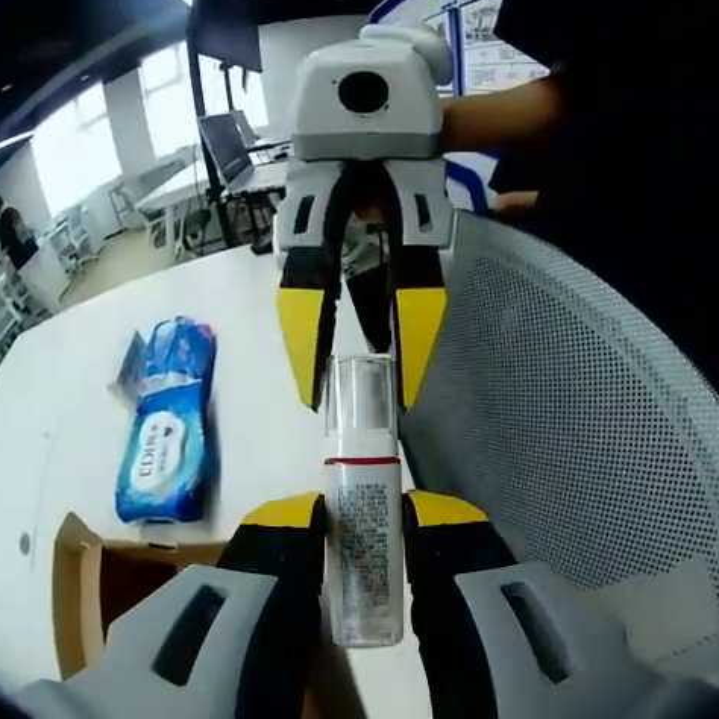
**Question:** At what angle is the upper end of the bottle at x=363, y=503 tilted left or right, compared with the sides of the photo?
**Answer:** 1 deg left

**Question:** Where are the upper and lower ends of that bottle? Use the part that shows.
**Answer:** x=360, y=356 and x=368, y=646

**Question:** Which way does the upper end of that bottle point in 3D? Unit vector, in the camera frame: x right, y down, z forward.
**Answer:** (-0.02, -0.95, 0.31)

